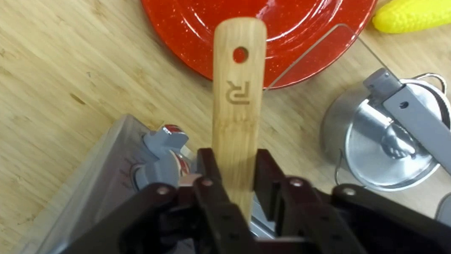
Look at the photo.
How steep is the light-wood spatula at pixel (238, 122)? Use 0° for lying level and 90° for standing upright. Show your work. Ends: lower (233, 224); upper (243, 17)
Axis, upper to lower (right, down, forward): (-0.03, 0.96, 0.28)
Up: (0.24, 0.22, -0.94)
Result: 3°
